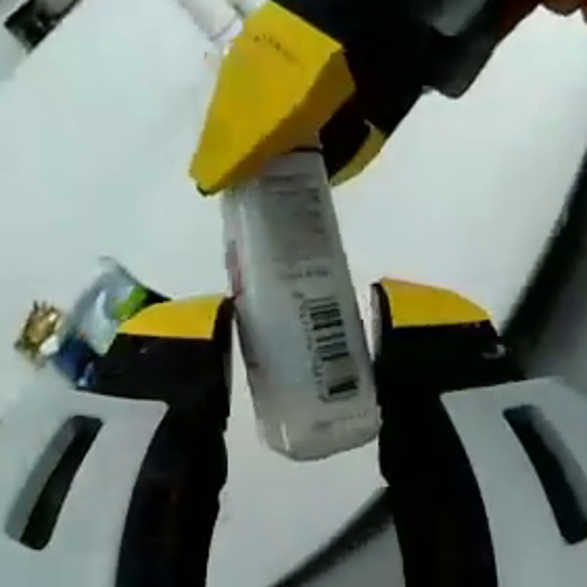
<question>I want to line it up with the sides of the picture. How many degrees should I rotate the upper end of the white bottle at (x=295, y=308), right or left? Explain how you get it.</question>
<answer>Ends: upper (x=270, y=155); lower (x=324, y=457)
Result: turn it 10 deg right</answer>
